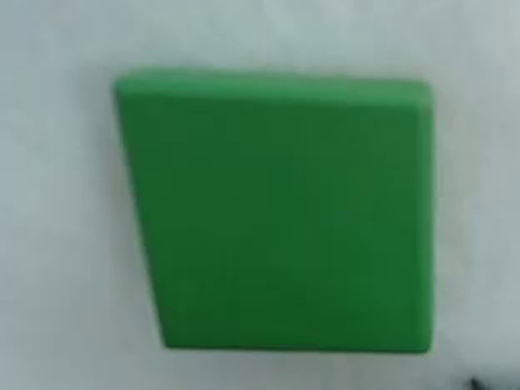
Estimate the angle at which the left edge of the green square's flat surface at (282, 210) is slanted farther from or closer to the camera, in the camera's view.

Farther by 17°

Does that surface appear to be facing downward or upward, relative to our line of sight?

Down

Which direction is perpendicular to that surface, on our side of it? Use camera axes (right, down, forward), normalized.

[-0.29, 0.38, -0.88]

